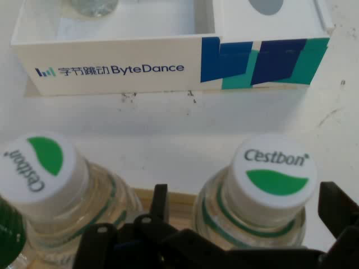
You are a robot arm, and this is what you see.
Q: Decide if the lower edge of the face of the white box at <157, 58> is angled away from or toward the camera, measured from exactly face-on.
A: Away from the camera
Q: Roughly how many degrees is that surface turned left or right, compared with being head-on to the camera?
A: Left by 2 degrees
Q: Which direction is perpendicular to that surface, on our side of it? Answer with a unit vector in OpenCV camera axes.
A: [0.01, 0.87, -0.49]
